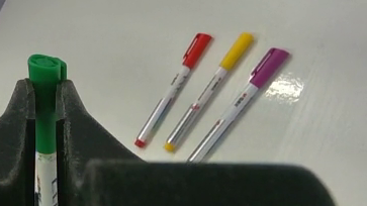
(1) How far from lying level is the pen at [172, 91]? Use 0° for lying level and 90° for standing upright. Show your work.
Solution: Ends: upper [206, 34]; lower [138, 147]
Axis, lower to upper (right, down, forward): (0.51, -0.86, 0.04)
Up: (-0.47, -0.33, -0.82)
Result: 1°.
